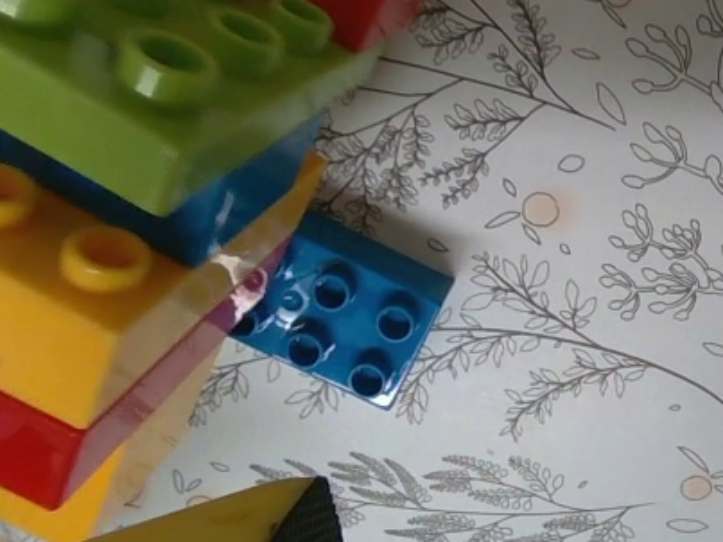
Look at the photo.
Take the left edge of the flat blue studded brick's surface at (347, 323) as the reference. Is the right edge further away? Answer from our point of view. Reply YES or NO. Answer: NO
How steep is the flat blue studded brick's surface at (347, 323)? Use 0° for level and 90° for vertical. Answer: 5°
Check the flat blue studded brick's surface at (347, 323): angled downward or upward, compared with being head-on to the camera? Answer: Downward
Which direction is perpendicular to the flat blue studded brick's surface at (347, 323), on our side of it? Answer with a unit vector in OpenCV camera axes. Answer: (-0.25, 0.21, -0.95)
